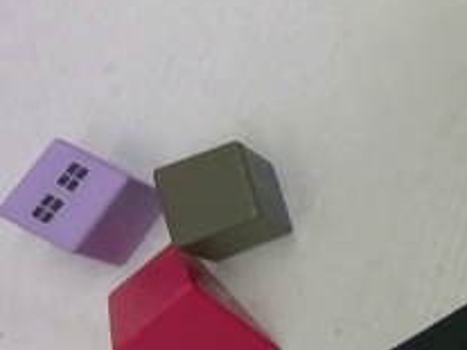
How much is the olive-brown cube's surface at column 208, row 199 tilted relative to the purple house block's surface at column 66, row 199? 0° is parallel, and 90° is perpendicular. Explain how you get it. Normal (right, down, forward): [-0.38, -0.26, -0.89]
Other normal: [-0.40, -0.26, -0.88]
Result: 1°.
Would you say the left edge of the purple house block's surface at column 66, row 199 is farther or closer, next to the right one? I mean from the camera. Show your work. Normal (right, down, forward): [-0.40, -0.26, -0.88]
Result: Farther.
